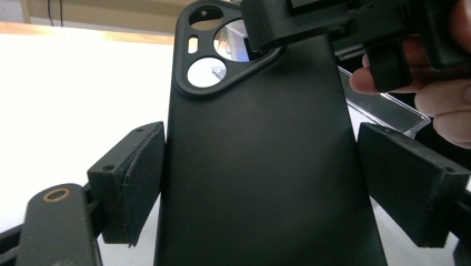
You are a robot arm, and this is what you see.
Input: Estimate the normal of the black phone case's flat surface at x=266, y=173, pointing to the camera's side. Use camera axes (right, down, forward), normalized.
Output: [-0.05, -0.31, -0.95]
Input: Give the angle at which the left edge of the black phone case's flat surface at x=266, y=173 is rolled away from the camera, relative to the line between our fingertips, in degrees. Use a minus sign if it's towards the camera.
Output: 3
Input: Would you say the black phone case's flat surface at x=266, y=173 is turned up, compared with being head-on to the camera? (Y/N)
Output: Y
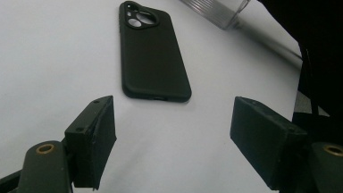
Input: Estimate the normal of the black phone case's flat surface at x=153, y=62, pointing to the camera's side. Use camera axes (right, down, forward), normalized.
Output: [0.38, -0.57, -0.73]
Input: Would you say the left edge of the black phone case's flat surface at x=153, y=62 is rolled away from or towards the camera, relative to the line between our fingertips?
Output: towards the camera
